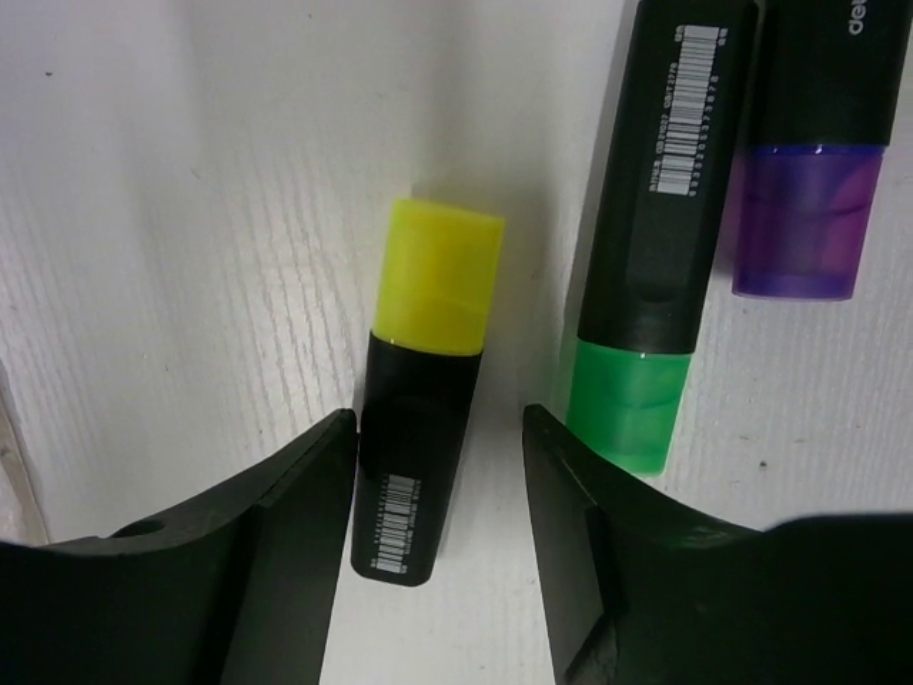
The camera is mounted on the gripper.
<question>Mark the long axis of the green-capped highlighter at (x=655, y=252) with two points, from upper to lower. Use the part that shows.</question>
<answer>(x=701, y=0) and (x=615, y=468)</answer>
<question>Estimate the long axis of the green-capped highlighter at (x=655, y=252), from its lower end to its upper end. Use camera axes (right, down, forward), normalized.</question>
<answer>(0.09, -0.96, -0.27)</answer>
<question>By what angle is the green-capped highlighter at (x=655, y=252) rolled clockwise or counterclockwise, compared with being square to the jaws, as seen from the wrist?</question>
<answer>CW by 7°</answer>
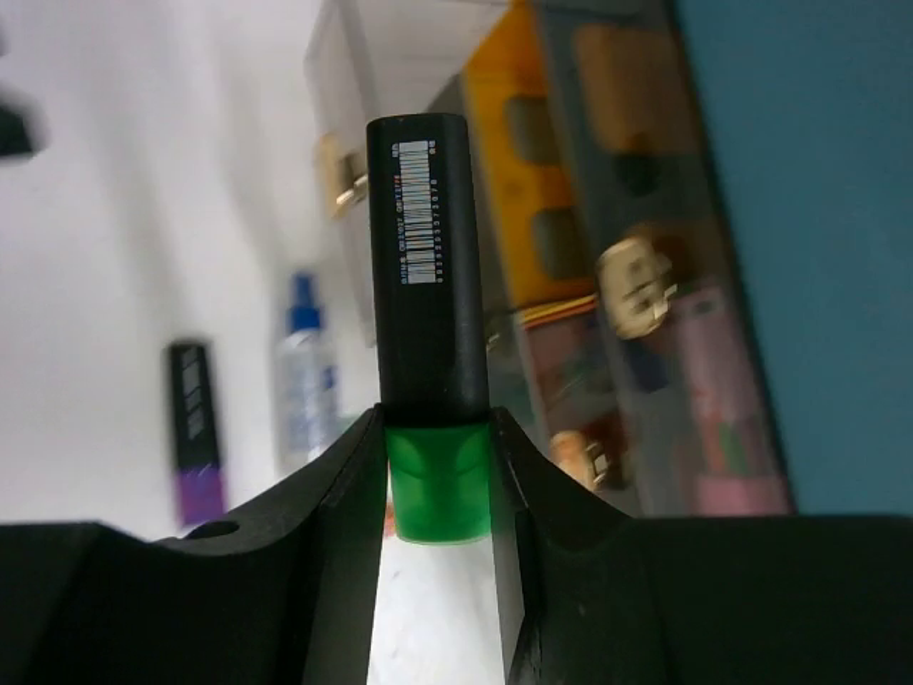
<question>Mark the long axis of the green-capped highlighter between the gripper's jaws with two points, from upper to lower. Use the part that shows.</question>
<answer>(x=412, y=115) and (x=447, y=543)</answer>
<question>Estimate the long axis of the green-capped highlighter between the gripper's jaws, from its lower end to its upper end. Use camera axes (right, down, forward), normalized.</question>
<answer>(-0.08, -0.99, -0.07)</answer>
